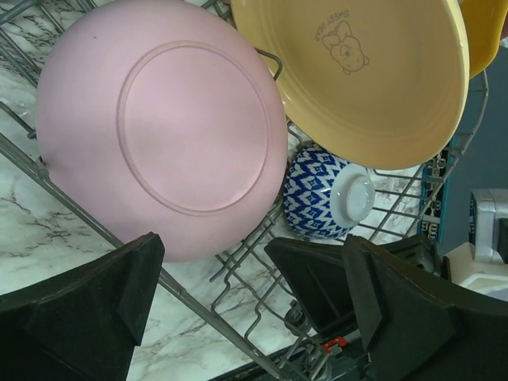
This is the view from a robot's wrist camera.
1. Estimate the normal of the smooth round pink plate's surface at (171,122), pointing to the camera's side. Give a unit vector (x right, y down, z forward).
x=0.60, y=0.04, z=-0.80
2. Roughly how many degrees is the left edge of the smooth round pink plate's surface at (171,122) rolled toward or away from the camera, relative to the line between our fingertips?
39° toward
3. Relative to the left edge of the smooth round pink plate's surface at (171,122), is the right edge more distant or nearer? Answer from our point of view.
More distant
